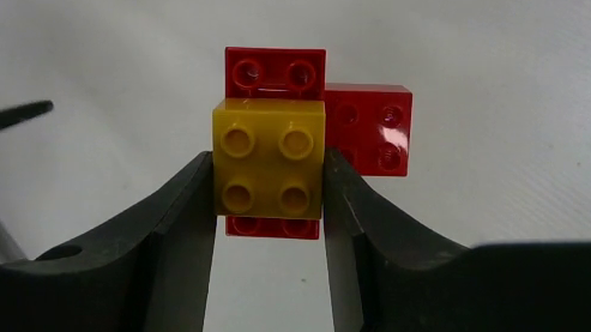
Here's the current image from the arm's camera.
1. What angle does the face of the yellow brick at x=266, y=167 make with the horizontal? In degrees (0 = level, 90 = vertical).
28°
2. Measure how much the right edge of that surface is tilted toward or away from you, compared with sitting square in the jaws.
Toward by 3°
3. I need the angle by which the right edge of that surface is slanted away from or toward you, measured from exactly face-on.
Toward by 6°
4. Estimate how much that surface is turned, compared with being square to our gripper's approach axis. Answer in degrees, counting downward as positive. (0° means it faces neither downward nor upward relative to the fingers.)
-40
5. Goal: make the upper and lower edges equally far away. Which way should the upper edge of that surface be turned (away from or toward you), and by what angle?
Turn it away from me by 18°
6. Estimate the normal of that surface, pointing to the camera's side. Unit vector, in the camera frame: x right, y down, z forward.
[-0.04, 0.31, -0.95]
